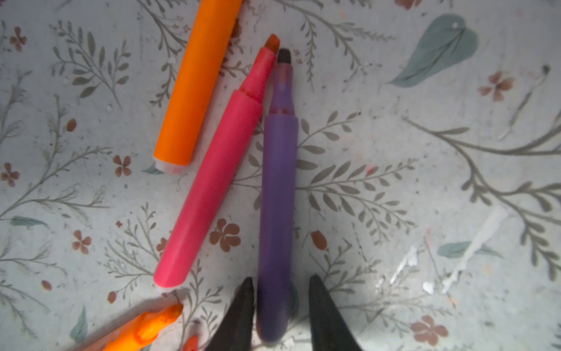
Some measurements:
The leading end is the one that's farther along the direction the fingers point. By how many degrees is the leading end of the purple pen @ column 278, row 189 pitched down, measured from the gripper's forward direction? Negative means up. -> -67
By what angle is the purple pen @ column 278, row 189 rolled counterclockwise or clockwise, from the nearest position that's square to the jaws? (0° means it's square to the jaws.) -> clockwise by 3°
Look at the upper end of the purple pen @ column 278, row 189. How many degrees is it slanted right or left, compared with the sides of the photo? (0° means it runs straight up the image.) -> right by 2°
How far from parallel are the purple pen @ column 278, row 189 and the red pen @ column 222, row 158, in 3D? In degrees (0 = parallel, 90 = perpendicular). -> 25°
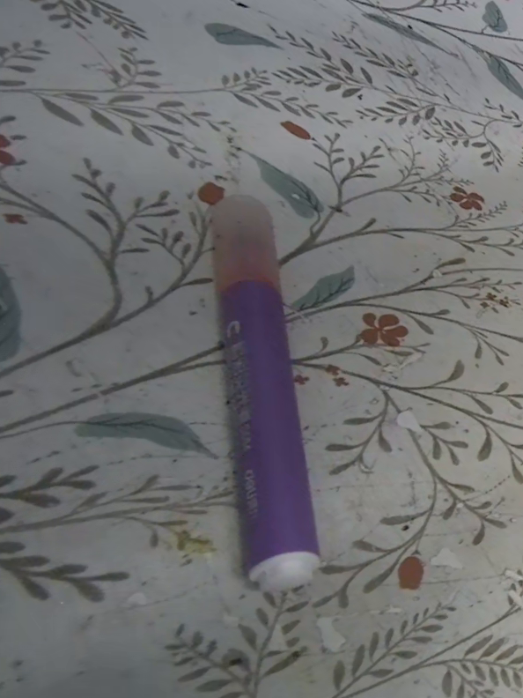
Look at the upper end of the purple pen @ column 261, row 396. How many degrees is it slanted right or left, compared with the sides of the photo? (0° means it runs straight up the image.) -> left by 7°
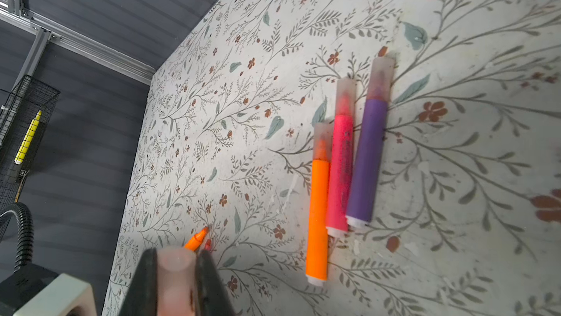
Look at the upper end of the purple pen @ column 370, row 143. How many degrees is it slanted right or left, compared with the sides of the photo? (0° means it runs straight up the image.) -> right by 9°
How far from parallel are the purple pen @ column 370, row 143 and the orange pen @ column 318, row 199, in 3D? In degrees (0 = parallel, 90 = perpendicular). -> 10°
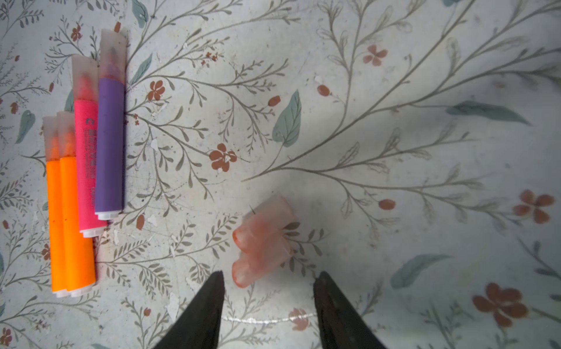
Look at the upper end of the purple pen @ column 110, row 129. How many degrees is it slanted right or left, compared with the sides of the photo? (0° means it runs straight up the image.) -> right by 1°
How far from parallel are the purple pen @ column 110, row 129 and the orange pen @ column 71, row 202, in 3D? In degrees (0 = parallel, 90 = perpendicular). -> 10°
